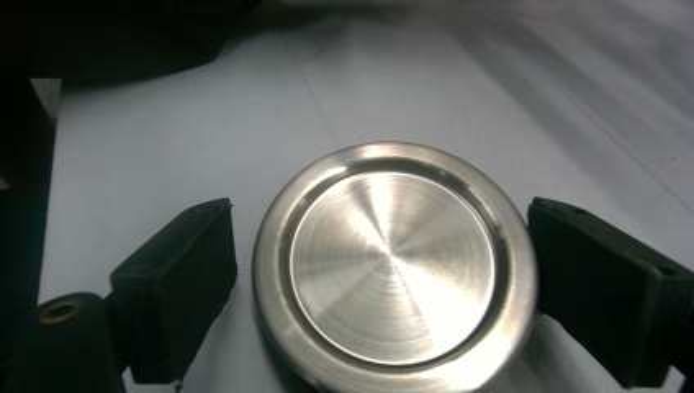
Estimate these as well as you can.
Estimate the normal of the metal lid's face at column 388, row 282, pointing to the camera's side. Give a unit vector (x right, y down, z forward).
(-0.08, -0.50, -0.86)
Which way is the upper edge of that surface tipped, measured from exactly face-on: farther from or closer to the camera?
farther
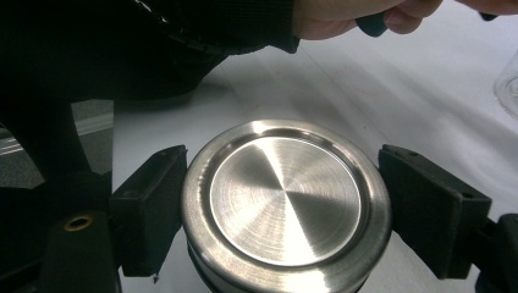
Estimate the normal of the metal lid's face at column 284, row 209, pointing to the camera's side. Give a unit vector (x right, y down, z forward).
(0.02, -0.62, -0.79)
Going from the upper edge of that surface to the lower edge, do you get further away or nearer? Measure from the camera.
nearer
